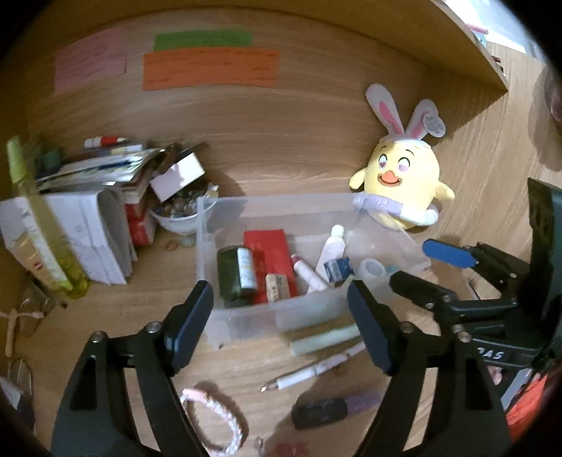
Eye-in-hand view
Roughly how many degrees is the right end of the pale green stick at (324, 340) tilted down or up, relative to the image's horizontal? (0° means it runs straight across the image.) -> 18° up
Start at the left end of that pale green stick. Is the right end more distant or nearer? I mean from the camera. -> more distant
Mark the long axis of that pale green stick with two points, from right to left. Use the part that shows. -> (358, 328) and (290, 350)
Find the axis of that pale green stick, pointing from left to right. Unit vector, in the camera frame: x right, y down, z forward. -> [0.96, -0.11, 0.27]
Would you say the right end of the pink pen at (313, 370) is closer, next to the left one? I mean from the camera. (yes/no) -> no
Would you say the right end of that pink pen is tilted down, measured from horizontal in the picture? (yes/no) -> no
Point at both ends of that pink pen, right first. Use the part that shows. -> (364, 344) and (260, 389)
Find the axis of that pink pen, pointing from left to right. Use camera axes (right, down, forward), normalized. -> [0.92, -0.17, 0.35]
